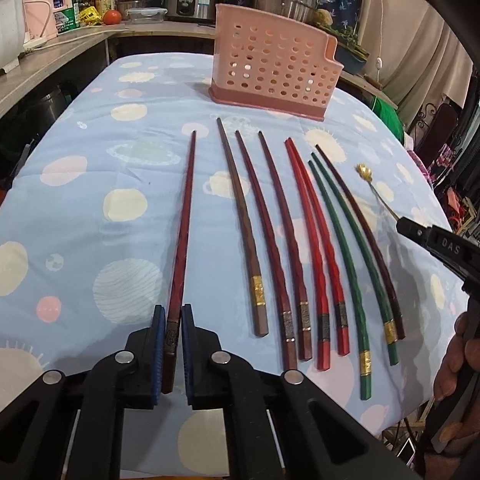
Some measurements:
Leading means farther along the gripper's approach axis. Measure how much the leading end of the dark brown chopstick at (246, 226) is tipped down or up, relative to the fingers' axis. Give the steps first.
Ends: upper (217, 118); lower (262, 336)
Axis, lower to upper (right, down, forward): (-0.15, -0.85, 0.50)
Fingers: (-0.28, -0.23, 0.93)
Result: 45° up

